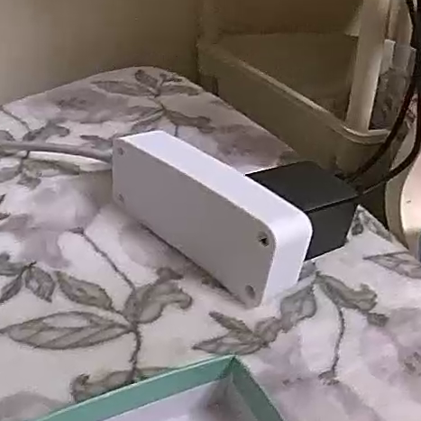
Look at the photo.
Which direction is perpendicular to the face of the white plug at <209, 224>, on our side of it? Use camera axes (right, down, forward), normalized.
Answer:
(-0.70, 0.26, -0.67)
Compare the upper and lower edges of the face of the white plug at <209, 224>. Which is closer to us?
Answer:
upper
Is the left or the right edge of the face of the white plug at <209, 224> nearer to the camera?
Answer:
right
